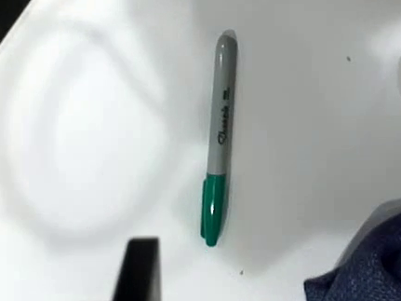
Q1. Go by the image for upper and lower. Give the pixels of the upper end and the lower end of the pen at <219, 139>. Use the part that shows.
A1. <229, 30> and <211, 245>

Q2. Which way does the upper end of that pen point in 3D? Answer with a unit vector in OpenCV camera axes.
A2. (0.07, -0.98, -0.20)

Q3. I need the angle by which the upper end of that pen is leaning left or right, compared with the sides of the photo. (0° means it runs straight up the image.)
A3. 5° right

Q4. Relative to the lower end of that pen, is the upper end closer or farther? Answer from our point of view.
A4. Closer

